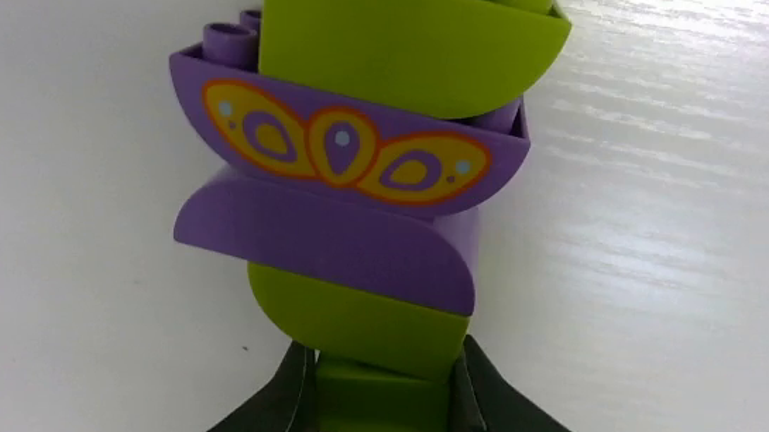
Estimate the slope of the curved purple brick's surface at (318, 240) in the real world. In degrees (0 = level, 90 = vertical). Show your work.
Normal (right, down, forward): x=-0.16, y=0.44, z=-0.88
Up: x=-0.15, y=0.43, z=-0.89
Result: 1°

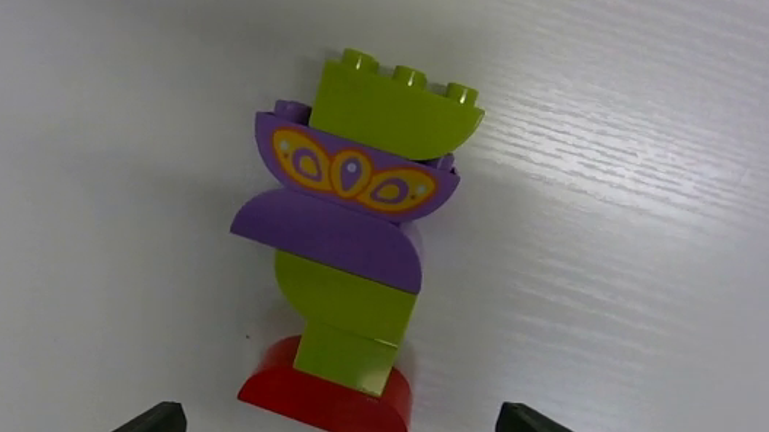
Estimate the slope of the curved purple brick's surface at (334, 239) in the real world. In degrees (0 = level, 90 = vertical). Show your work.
Normal (right, down, forward): x=-0.09, y=0.14, z=-0.99
Up: x=-0.08, y=0.16, z=-0.98
Result: 1°

